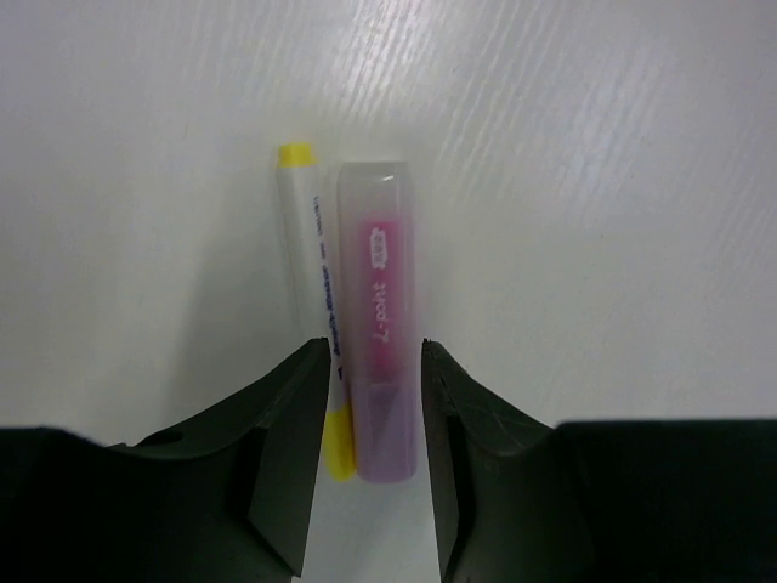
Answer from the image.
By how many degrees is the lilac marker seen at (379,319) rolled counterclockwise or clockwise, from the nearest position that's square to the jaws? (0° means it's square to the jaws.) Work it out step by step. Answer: Ends: upper (368,162); lower (391,482)
Axis, lower to upper (right, down, forward): (-0.06, -0.96, -0.27)
Fingers: (0.00, -0.76, 0.65)
Result: 4° counterclockwise
